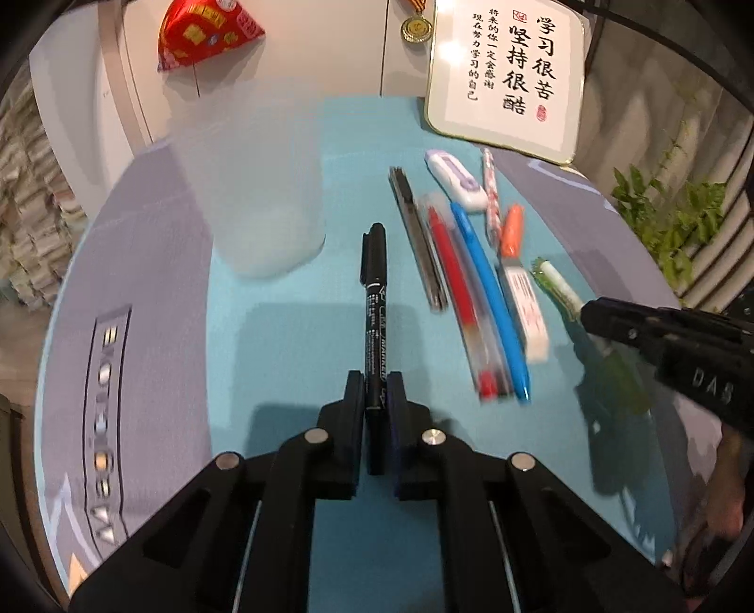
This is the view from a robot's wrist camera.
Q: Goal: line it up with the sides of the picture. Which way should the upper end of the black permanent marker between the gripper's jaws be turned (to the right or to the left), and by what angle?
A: Turn it right by 1°
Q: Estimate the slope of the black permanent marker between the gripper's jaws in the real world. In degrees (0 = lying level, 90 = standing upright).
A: 3°
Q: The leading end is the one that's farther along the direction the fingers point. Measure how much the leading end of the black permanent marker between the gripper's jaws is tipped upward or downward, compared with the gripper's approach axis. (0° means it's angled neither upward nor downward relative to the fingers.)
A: Up by 41°
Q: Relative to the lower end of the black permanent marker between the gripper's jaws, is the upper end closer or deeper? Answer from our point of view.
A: Deeper
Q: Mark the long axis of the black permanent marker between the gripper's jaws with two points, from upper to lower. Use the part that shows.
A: column 373, row 222 and column 378, row 475
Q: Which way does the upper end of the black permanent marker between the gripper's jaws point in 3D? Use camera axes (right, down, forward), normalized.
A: (-0.02, -0.82, 0.56)
